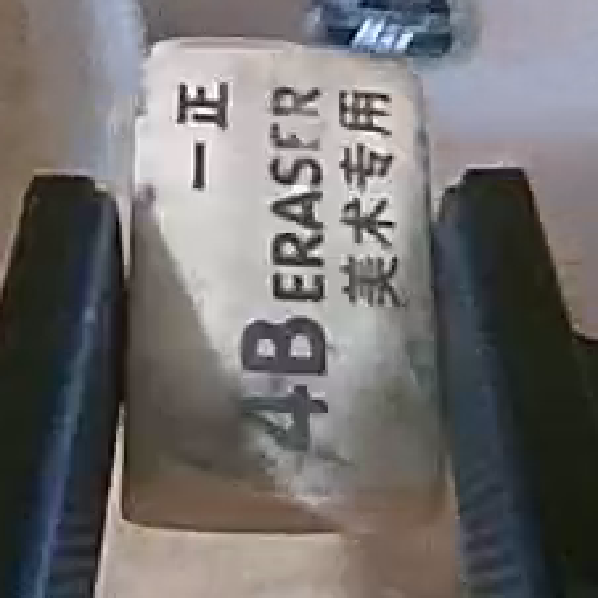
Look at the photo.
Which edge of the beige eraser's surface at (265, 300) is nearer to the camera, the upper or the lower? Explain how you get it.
Normal (right, down, forward): [0.14, -0.37, -0.92]
Result: The lower edge
